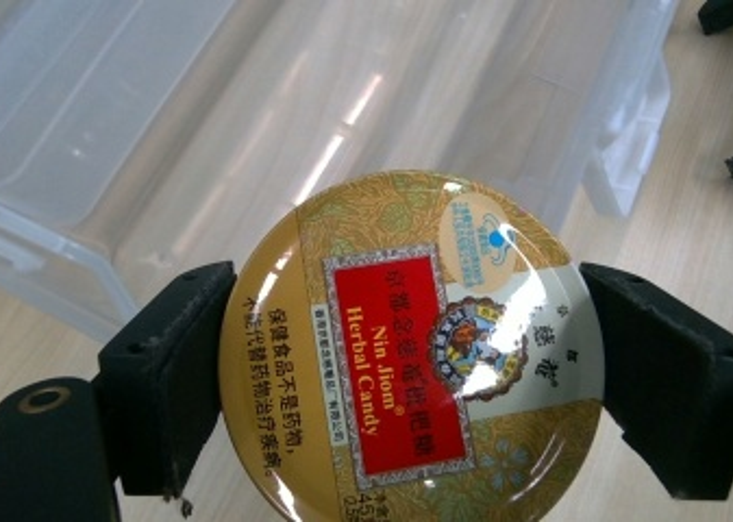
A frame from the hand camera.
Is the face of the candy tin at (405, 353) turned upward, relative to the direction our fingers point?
yes
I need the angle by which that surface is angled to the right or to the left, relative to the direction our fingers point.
right by 2°
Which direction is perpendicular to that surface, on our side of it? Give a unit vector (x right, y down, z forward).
x=0.04, y=-0.10, z=-0.99
